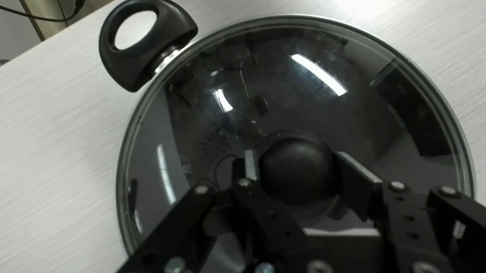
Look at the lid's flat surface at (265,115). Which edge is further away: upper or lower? the upper edge
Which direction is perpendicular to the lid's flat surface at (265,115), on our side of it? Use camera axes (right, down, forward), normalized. [-0.07, -0.16, -0.98]
